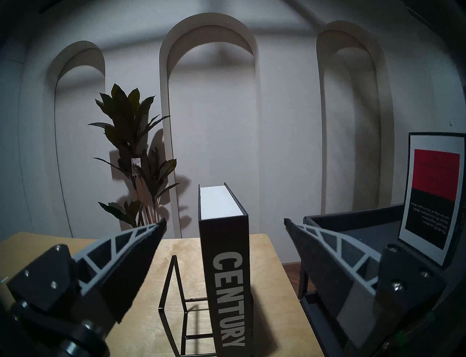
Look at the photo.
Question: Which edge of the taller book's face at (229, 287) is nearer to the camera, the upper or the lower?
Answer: the upper edge

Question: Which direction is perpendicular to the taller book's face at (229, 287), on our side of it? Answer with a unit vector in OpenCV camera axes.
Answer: x=0.17, y=0.17, z=-0.97

